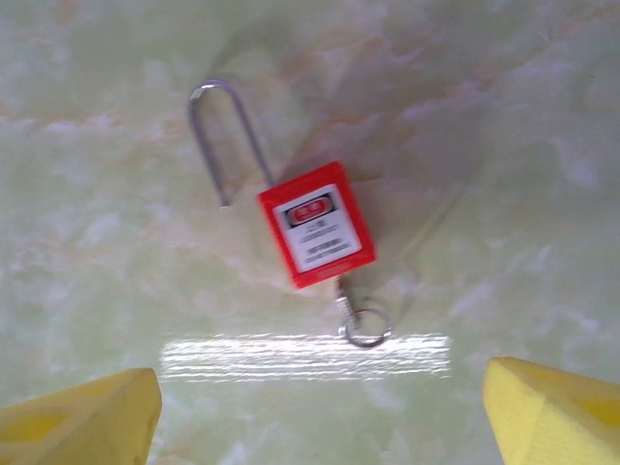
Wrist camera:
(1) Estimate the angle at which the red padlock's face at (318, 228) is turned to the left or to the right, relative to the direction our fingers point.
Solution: 8 degrees to the left
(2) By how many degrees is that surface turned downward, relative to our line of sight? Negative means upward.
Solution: 4
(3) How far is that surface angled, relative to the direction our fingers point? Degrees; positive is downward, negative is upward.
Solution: -20
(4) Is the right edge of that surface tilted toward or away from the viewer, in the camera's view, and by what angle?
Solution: 7 degrees toward the viewer
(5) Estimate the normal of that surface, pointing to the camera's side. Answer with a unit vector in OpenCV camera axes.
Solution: [-0.15, 0.08, -0.99]
